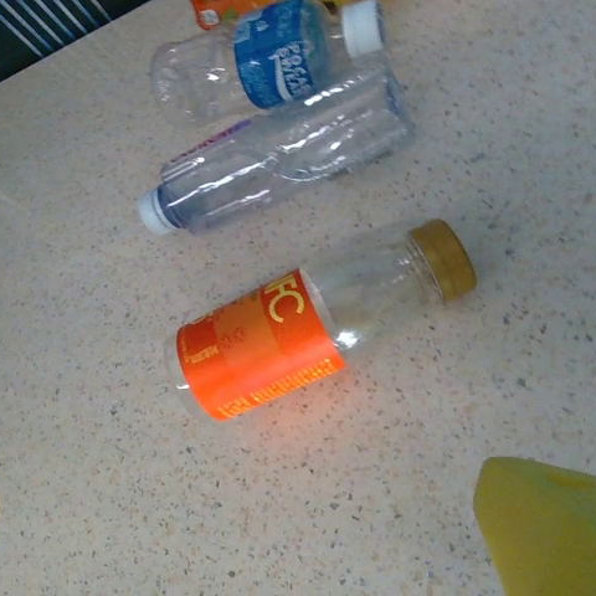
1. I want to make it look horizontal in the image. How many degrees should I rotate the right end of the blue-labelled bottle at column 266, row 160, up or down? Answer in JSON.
{"turn": "down", "degrees": 25}
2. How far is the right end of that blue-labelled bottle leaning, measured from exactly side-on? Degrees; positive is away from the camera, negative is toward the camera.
-5
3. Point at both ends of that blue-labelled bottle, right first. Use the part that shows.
column 403, row 96 and column 143, row 219
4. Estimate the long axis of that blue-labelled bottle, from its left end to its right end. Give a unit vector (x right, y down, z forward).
x=0.92, y=-0.36, z=-0.12
